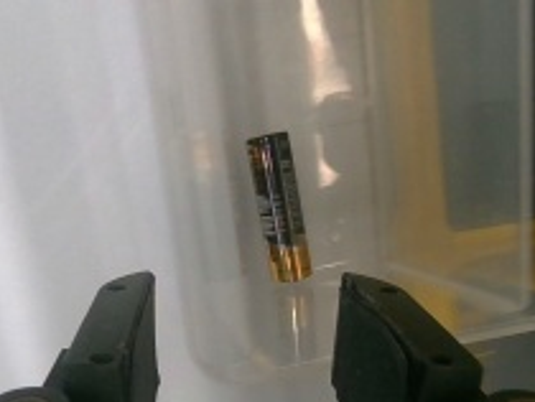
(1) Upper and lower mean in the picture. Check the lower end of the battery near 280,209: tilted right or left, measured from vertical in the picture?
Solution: Right.
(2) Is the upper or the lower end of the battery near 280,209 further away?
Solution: Lower.
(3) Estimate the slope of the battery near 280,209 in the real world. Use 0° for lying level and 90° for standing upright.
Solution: 4°.
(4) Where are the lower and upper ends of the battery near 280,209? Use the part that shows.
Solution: 293,281 and 267,134
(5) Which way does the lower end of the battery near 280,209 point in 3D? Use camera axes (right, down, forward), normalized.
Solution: (0.19, 0.96, 0.19)
